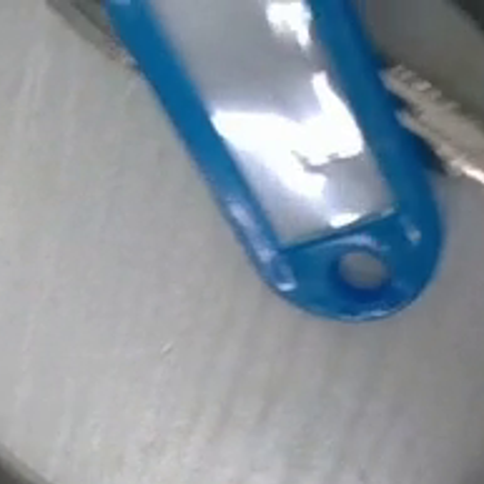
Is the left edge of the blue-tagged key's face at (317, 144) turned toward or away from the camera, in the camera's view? away
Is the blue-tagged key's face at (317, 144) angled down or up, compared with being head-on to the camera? down
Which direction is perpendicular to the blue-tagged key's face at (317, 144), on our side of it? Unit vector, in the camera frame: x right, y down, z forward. [-0.19, 0.46, -0.87]
